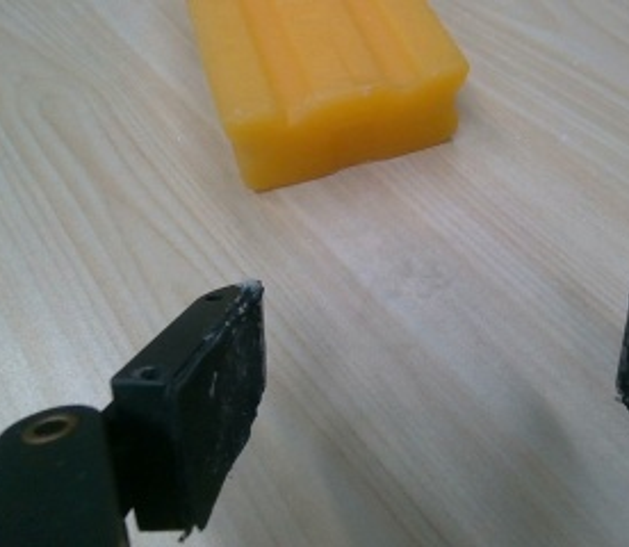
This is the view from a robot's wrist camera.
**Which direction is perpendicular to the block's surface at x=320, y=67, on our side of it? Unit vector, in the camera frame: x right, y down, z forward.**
(-0.08, -0.45, -0.89)

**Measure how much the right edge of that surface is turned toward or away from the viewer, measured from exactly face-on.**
5° toward

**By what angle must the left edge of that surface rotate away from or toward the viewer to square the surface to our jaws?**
turn it 3° away from the viewer

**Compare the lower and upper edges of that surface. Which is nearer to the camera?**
lower

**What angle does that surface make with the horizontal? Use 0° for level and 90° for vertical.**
3°

